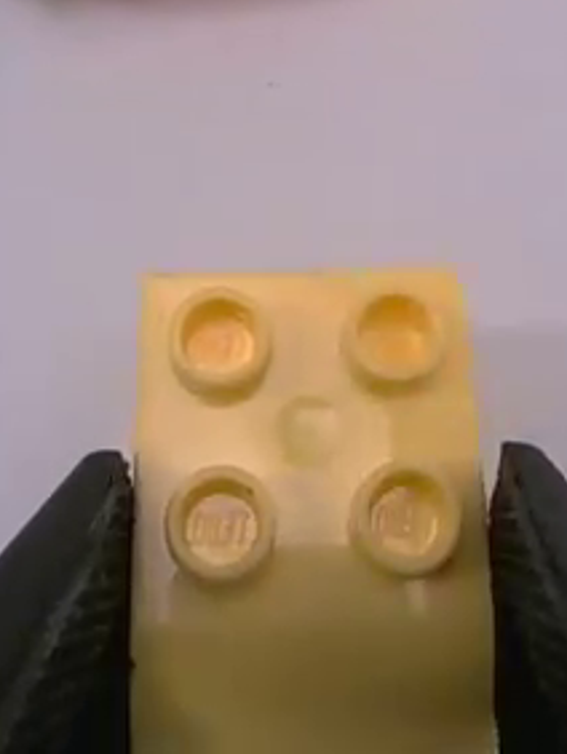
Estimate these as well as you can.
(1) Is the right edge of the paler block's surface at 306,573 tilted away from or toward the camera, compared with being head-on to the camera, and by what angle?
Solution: 3 degrees away
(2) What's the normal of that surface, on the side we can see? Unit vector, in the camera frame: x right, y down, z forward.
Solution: x=0.04, y=-0.17, z=-0.98
